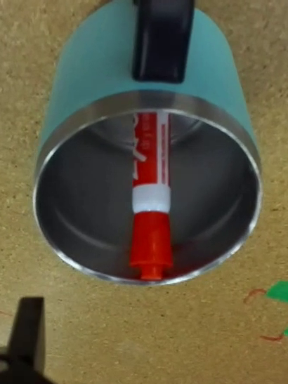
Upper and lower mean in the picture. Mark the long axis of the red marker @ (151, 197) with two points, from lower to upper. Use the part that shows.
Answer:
(148, 280) and (154, 112)
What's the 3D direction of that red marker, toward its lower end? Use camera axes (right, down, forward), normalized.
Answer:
[-0.03, 0.98, -0.22]
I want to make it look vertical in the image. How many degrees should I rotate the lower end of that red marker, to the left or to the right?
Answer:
turn it 2° to the right
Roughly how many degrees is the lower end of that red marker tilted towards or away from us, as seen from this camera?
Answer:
12° towards us
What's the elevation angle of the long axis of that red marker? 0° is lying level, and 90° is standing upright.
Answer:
51°
